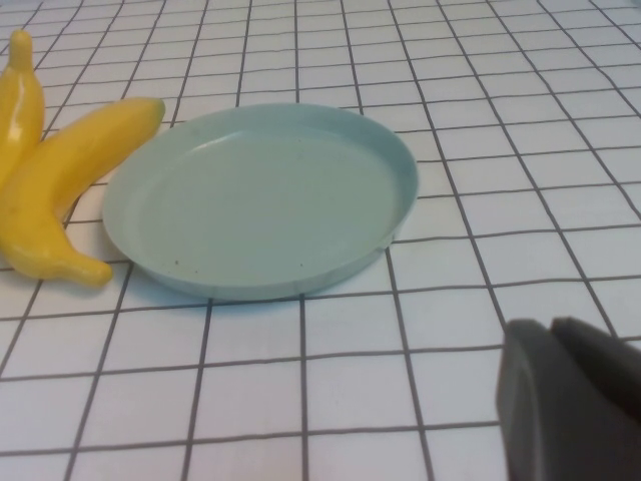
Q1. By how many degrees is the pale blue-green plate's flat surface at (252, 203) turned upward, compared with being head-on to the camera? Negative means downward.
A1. 52

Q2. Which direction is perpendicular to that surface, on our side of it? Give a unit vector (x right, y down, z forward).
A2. x=-0.02, y=-0.75, z=-0.66

